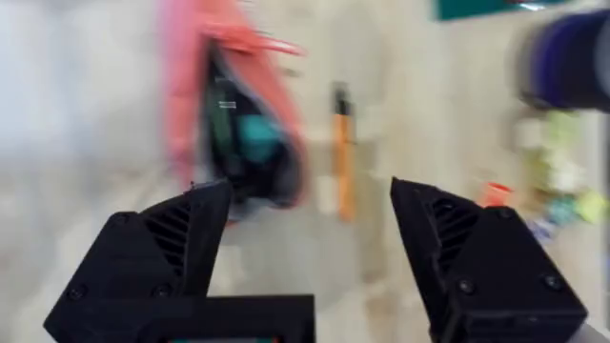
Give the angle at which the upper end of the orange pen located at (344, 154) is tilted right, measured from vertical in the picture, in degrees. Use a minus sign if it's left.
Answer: -2
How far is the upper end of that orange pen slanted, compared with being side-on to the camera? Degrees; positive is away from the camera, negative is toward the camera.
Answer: -6
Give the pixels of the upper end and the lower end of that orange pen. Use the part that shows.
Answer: (341, 86) and (346, 221)
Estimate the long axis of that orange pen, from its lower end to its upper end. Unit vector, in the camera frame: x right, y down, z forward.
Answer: x=-0.06, y=-0.99, z=-0.15
